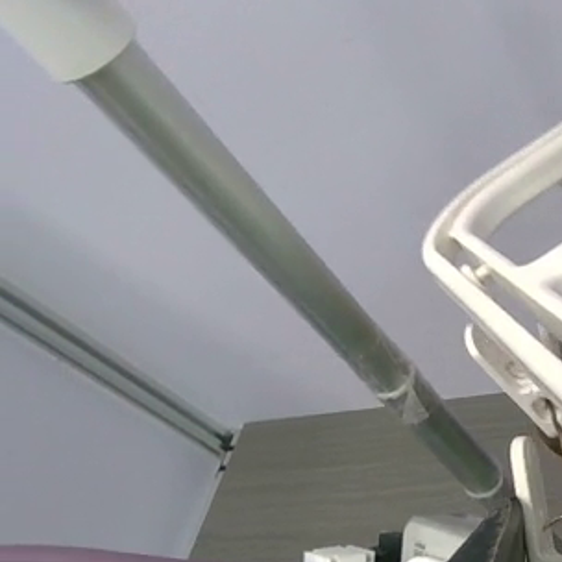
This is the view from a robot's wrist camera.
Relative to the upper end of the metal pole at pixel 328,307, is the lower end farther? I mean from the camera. Yep.
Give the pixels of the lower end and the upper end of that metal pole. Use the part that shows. 502,497 and 103,61
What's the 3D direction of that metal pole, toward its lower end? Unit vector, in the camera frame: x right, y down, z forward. x=0.57, y=0.64, z=0.51
